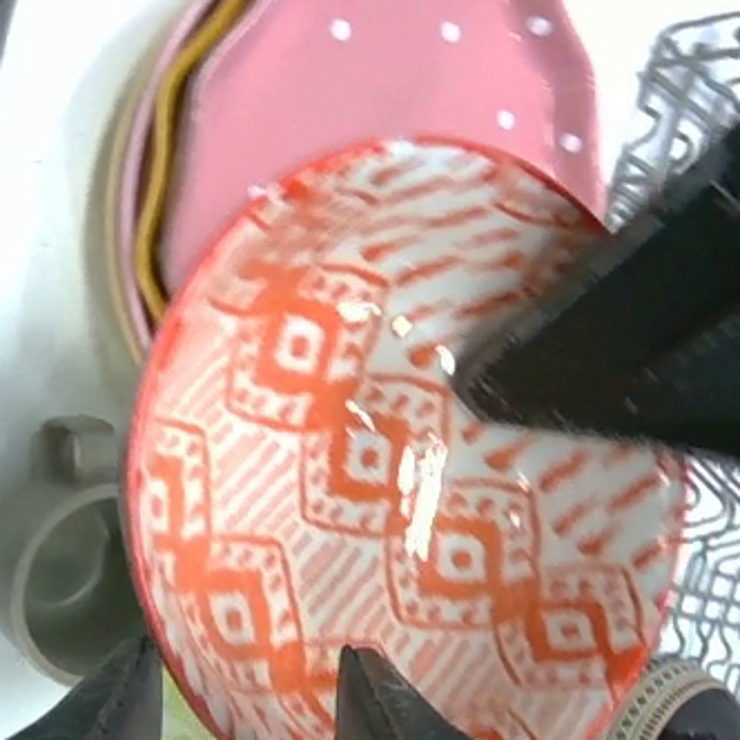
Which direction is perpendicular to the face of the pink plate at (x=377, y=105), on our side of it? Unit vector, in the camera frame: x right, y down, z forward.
(0.66, 0.20, -0.72)

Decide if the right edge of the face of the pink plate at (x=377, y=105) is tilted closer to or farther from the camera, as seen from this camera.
Farther

